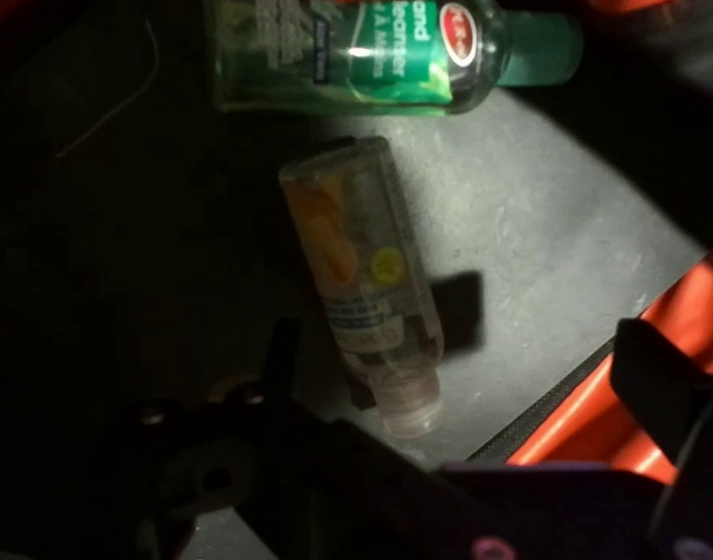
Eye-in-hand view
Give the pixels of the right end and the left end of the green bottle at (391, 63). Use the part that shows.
(581, 53) and (210, 73)
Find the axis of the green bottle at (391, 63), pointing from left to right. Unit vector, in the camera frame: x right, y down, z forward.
x=0.95, y=-0.15, z=0.27
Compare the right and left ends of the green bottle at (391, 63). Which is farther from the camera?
right
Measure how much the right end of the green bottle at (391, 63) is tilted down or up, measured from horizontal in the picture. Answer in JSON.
{"direction": "up", "degrees": 3}
